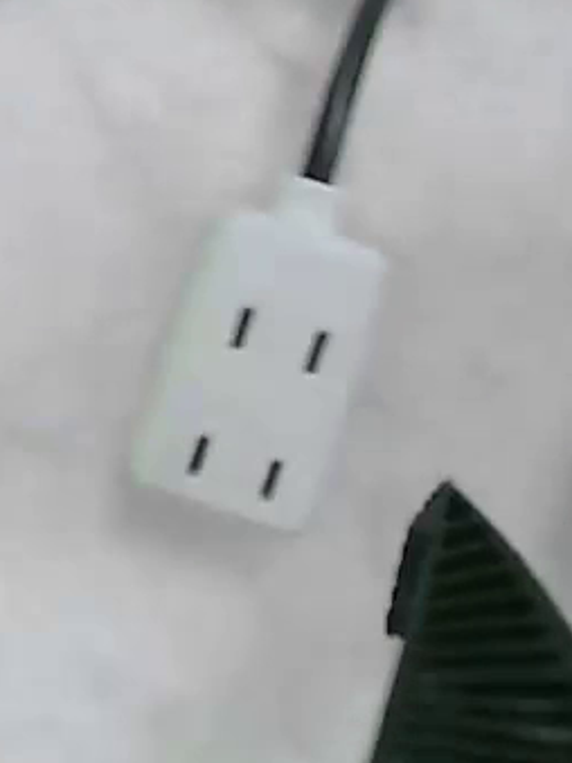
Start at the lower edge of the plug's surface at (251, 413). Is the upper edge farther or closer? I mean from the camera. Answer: Closer.
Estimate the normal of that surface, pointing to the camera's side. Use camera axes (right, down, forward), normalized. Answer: [0.02, 0.28, -0.96]
